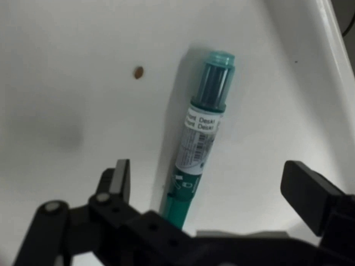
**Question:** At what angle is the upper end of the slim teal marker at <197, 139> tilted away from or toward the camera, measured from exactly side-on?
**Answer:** 22 degrees toward

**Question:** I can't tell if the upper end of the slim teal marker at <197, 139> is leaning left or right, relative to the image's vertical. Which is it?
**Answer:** Right

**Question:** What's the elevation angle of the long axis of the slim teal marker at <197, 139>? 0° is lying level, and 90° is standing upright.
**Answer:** 1 degree

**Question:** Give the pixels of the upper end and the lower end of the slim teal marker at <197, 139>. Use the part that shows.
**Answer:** <224, 52> and <171, 225>

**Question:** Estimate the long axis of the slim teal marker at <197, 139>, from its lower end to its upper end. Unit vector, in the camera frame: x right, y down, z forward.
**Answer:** [0.25, -0.91, -0.33]

